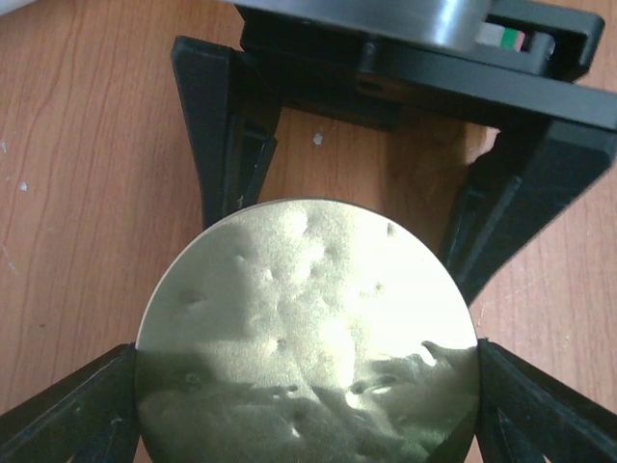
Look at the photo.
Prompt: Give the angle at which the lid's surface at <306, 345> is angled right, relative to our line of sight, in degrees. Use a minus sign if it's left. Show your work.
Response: Normal (right, down, forward): [-0.02, -0.20, -0.98]
Result: -2

